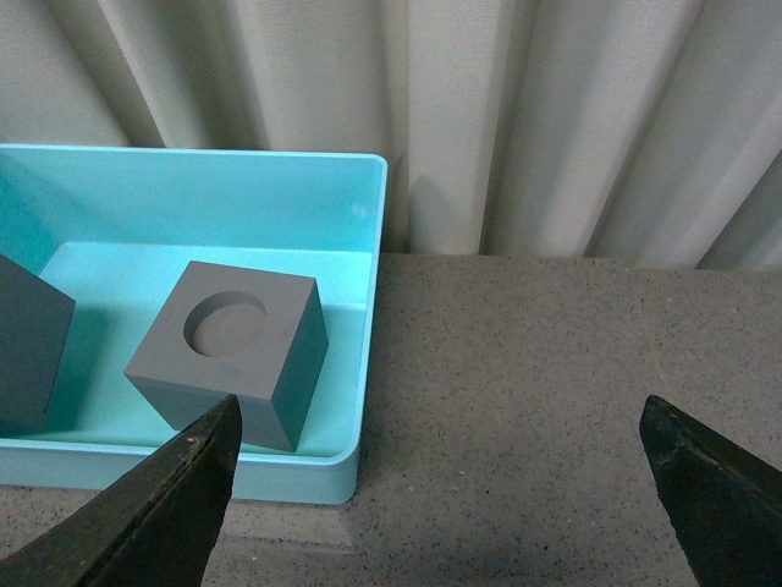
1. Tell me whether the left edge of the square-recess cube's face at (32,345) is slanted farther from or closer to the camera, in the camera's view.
closer
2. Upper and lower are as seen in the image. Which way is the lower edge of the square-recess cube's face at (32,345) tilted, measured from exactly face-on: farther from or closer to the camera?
closer
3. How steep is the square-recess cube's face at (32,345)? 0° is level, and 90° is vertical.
84°
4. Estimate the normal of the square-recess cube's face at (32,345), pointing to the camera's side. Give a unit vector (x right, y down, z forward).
[0.99, -0.13, -0.02]
